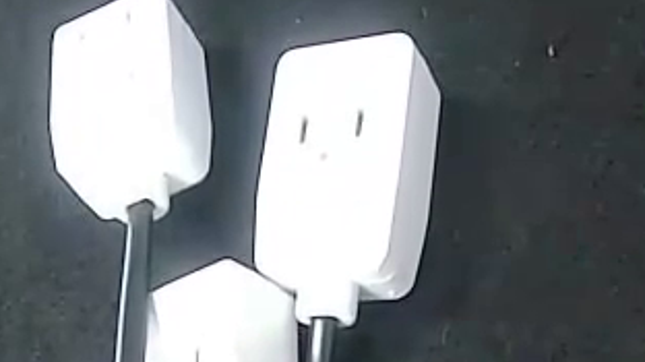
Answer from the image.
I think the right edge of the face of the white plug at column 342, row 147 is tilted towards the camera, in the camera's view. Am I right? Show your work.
Normal (right, down, forward): (-0.40, -0.45, -0.80)
Result: Yes

